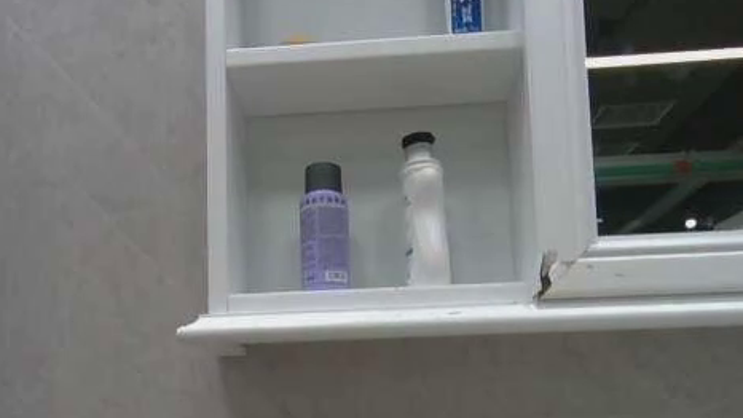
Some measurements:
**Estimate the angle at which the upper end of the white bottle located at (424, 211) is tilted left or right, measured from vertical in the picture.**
Left by 4 deg.

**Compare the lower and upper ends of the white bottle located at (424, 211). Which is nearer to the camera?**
The lower end.

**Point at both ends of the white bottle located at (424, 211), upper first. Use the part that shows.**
(418, 132) and (430, 286)

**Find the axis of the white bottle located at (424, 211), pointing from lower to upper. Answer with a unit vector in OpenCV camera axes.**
(-0.07, -0.93, 0.35)

